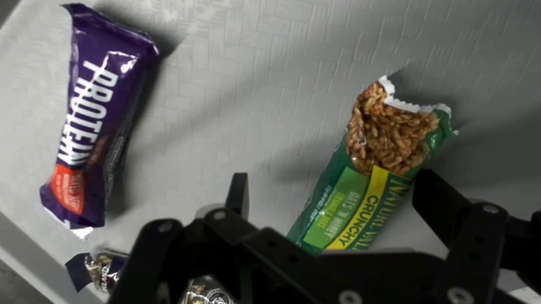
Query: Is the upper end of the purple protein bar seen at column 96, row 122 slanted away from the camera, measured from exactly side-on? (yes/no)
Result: No
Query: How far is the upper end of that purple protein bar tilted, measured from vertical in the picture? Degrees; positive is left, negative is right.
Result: -14
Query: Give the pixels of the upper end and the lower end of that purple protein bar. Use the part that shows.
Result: column 122, row 18 and column 70, row 229
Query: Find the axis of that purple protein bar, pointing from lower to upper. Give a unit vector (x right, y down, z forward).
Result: x=0.41, y=-0.83, z=-0.38
